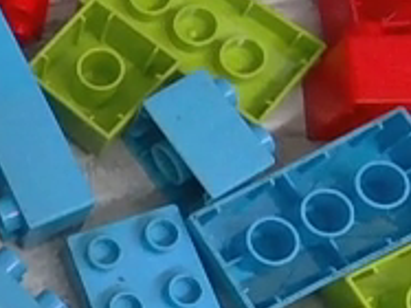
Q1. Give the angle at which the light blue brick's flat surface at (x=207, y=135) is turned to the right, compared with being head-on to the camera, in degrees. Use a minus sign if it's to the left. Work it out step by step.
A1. Normal (right, down, forward): [0.22, -0.30, -0.93]
Result: 13

